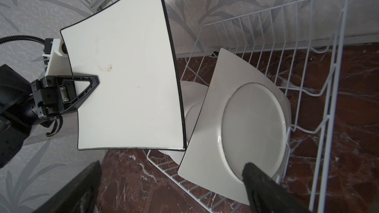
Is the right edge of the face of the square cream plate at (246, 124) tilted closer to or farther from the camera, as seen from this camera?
Farther
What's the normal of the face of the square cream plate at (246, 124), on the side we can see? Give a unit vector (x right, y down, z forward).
x=0.49, y=0.00, z=-0.87
